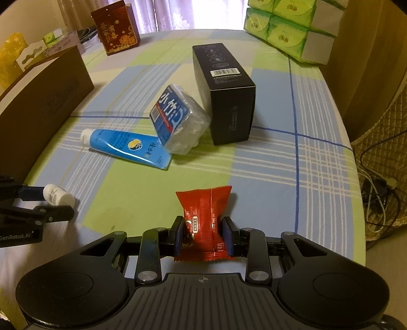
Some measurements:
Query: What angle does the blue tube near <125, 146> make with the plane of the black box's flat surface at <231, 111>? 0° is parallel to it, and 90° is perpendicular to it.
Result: 22°
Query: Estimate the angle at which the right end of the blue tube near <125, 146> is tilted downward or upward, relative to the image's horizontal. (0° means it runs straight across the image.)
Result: 14° down
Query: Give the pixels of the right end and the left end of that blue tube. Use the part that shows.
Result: <171, 157> and <81, 134>
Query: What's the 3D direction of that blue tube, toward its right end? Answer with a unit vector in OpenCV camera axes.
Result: [0.96, 0.26, -0.04]
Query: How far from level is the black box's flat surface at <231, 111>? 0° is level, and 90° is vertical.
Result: 87°
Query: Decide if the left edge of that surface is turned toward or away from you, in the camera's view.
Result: Toward
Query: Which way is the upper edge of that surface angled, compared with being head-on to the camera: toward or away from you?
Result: Toward
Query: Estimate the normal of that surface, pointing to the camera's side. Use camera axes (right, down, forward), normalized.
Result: [0.16, 0.79, -0.60]
